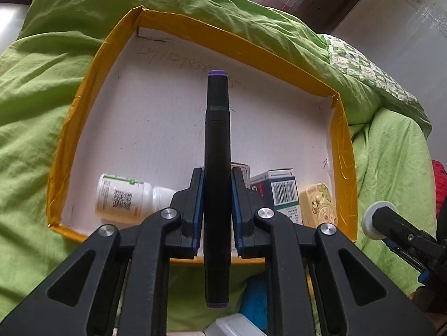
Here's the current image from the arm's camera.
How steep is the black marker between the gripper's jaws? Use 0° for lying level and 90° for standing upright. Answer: 10°
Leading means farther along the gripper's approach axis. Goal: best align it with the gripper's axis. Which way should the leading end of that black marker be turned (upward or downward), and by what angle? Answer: turn it down by 56°
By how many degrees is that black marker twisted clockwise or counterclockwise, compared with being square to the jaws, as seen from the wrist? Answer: CCW by 1°
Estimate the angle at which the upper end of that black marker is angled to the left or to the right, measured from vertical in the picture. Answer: 0°
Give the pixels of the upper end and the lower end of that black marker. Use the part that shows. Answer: (216,70) and (218,308)
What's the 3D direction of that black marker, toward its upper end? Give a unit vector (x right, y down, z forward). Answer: (-0.02, -0.99, 0.10)
